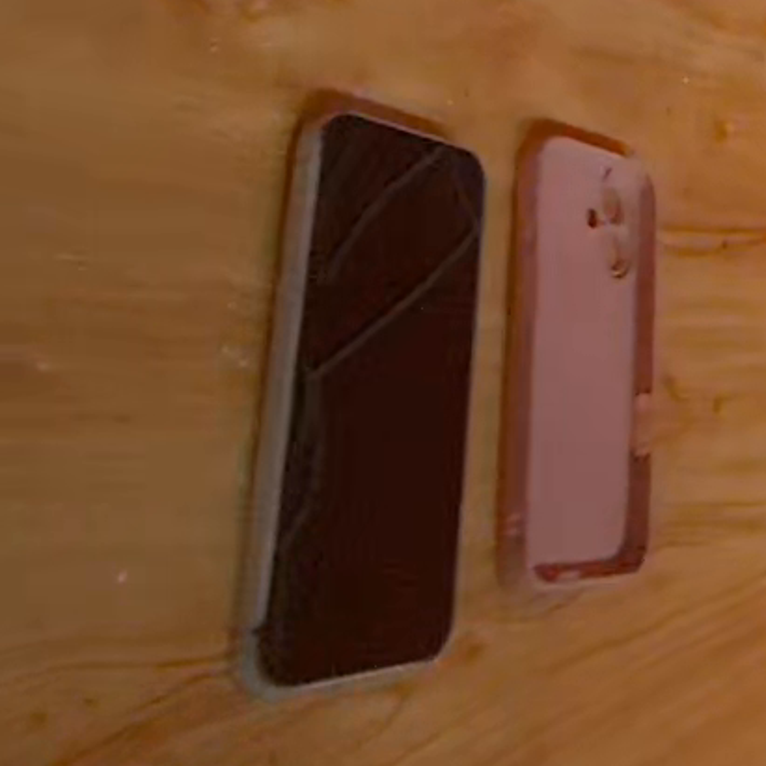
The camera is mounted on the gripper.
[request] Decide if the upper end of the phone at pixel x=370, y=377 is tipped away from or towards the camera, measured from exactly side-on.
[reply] Away
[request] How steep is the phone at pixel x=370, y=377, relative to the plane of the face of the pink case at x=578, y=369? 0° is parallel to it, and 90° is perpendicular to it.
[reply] 0°
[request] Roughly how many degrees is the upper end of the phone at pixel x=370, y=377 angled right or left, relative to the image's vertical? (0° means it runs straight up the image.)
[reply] 5° right
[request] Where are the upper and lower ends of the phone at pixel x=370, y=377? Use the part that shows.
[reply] x=396, y=102 and x=342, y=684
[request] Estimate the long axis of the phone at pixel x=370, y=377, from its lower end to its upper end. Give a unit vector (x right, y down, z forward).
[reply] (-0.01, -0.99, 0.15)
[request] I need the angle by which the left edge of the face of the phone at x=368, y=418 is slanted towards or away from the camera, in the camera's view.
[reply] 51° towards
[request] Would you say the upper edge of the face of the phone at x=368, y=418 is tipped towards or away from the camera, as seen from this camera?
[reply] Away
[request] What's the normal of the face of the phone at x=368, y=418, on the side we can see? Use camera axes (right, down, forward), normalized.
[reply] (0.78, -0.10, -0.62)
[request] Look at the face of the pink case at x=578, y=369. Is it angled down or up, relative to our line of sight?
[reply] Up
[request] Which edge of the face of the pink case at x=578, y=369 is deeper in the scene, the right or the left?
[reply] Right
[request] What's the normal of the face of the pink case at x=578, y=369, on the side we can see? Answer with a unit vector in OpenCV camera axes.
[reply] (0.78, -0.10, -0.61)
